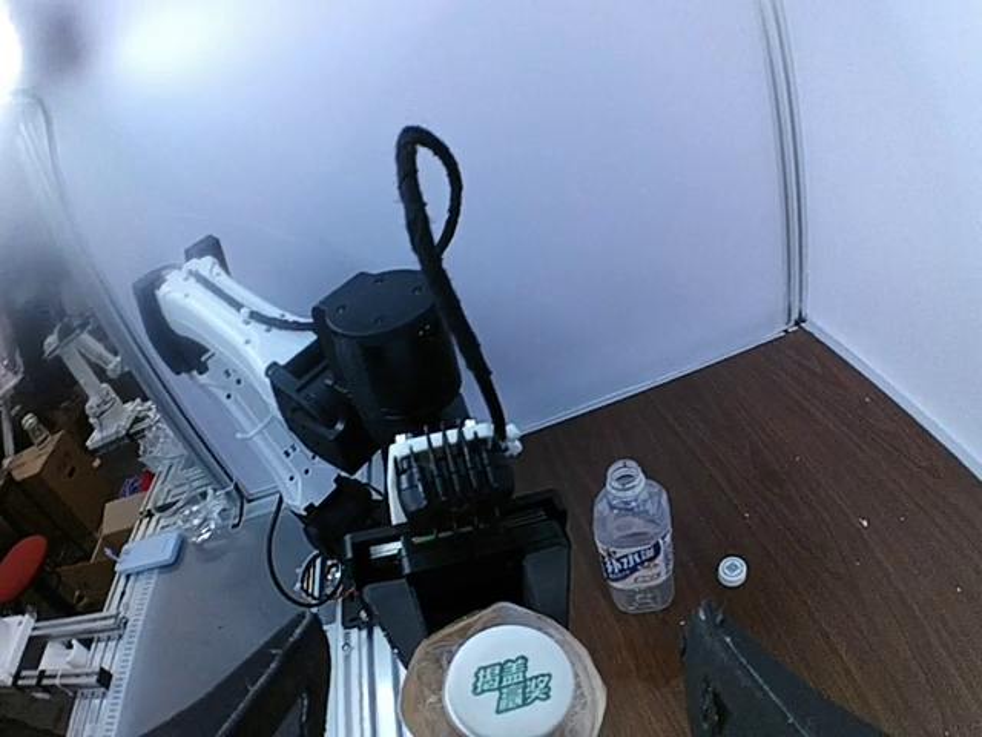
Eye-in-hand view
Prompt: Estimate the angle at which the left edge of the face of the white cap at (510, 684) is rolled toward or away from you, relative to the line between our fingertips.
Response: 7 deg toward

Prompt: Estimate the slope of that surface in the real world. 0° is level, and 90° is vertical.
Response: 25 deg

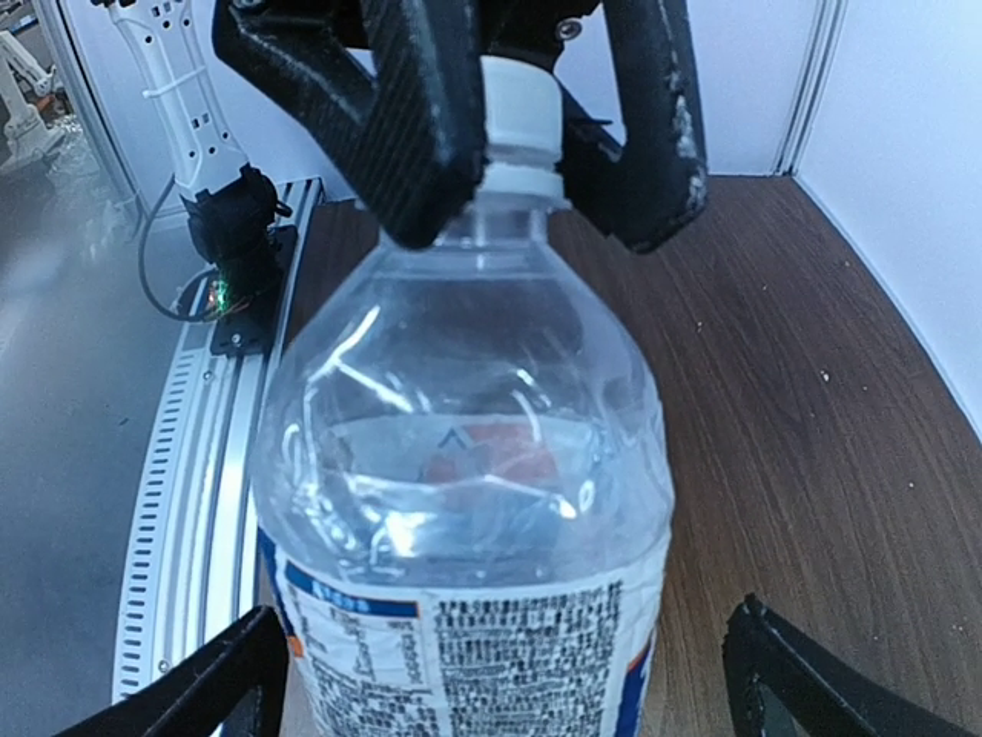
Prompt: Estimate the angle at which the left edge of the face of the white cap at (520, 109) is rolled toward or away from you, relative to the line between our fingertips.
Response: 38 deg toward

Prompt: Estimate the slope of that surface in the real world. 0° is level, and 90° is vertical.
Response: 52 deg

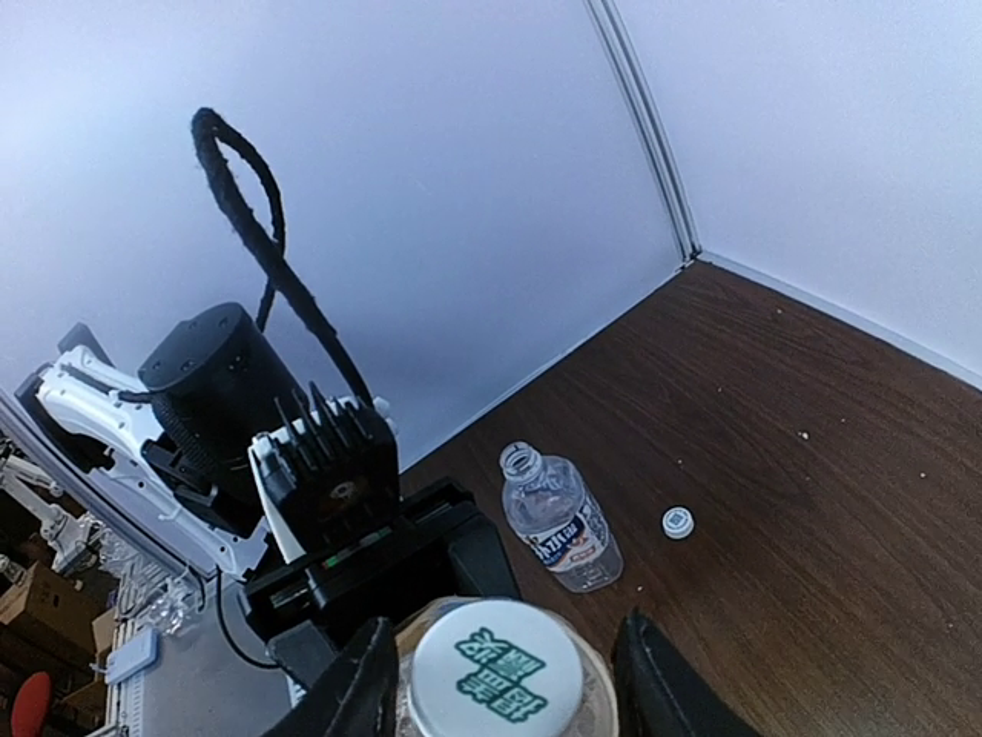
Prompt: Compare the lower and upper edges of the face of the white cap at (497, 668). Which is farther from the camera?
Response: upper

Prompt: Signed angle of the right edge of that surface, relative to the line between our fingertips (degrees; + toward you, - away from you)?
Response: -2

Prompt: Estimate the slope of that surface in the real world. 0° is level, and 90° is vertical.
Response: 26 deg

